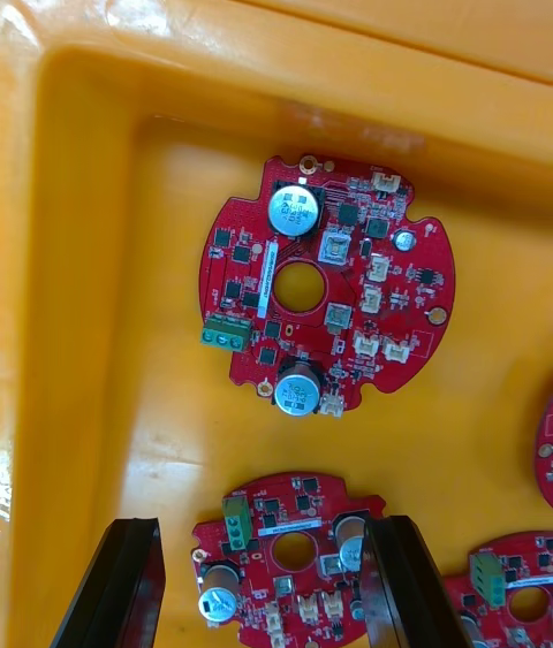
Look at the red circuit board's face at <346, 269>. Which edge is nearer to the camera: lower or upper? Upper.
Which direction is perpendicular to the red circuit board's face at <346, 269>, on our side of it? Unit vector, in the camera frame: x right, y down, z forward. [-0.12, 0.26, -0.96]
